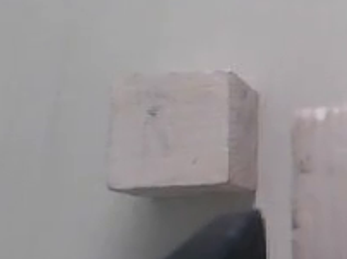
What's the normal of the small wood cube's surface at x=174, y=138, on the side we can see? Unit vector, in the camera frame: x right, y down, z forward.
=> [-0.33, -0.16, -0.93]
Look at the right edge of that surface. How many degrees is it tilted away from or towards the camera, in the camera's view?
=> 20° towards the camera.
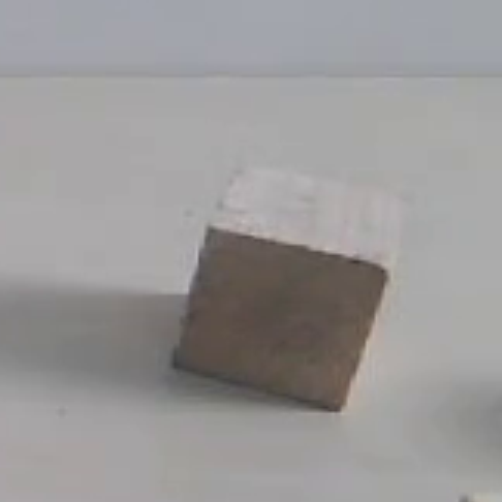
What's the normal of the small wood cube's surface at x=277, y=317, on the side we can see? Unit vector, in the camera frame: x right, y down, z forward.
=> [-0.17, 0.42, -0.89]
